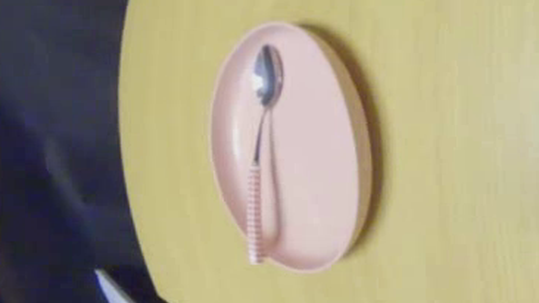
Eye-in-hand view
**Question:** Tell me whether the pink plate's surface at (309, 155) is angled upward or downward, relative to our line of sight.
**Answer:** downward

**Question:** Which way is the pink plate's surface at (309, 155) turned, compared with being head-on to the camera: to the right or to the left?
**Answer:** to the left

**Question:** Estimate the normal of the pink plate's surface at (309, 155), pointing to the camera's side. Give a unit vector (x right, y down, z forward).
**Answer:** x=-0.81, y=0.13, z=-0.58

